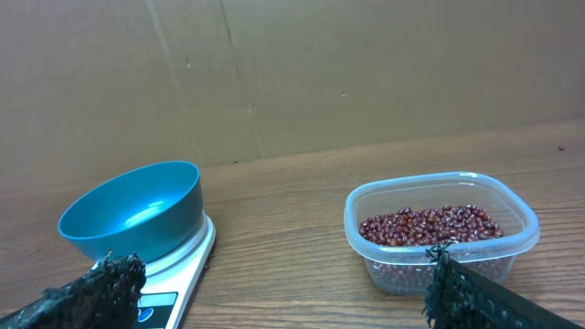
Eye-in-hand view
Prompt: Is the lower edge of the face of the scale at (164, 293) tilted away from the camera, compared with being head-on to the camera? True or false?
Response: False.

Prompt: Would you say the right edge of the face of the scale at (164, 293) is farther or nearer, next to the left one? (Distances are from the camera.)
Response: Nearer.

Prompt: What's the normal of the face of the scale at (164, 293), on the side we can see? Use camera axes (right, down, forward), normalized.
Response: x=-0.17, y=-0.84, z=-0.51

